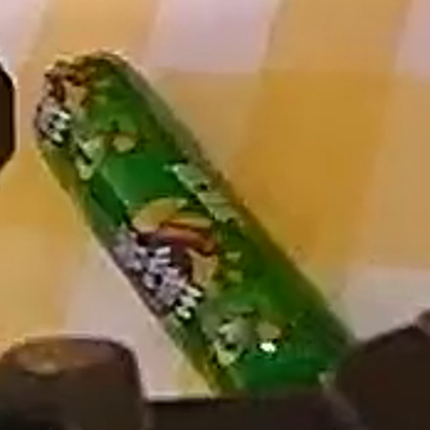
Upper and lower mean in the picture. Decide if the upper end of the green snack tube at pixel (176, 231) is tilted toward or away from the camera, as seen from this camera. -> away from the camera
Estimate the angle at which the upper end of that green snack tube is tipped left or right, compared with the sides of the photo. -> 36° left
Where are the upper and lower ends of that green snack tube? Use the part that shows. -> (56, 59) and (305, 397)
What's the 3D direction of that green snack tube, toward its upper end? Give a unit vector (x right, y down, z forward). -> [-0.47, -0.58, 0.66]
